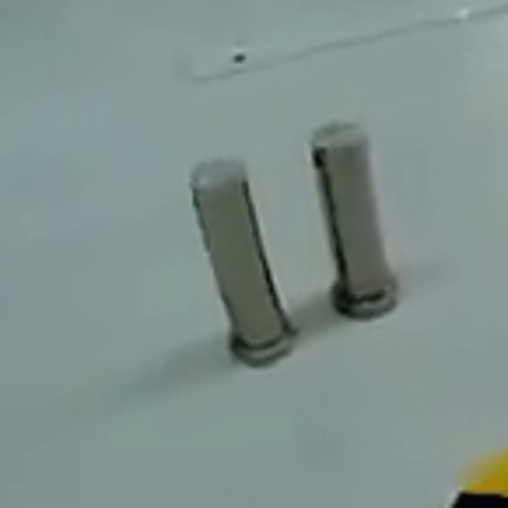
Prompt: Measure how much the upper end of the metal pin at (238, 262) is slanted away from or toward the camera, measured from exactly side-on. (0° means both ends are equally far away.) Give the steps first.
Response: Ends: upper (212, 161); lower (271, 361)
Axis, lower to upper (right, down, forward): x=-0.23, y=-0.82, z=-0.53
Result: 33 degrees toward the camera

